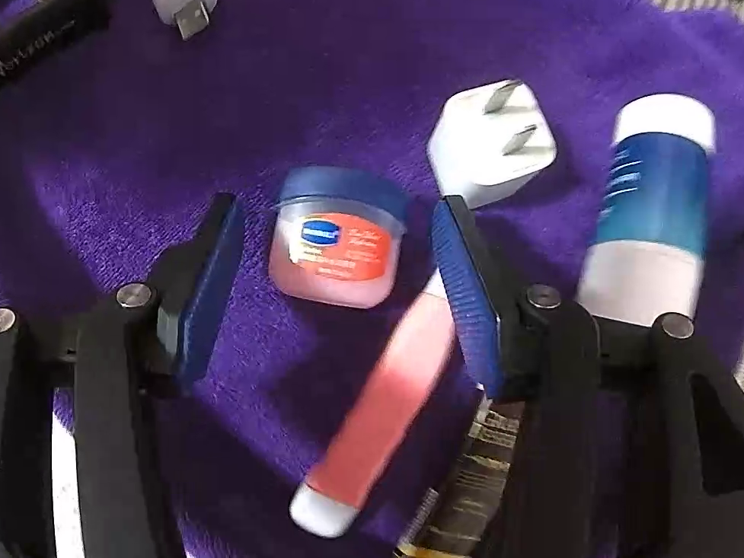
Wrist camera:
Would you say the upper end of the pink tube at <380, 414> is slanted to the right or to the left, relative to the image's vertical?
To the right
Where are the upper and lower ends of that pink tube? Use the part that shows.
<453, 293> and <297, 525>
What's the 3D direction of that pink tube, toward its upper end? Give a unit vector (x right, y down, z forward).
x=0.50, y=-0.86, z=0.08
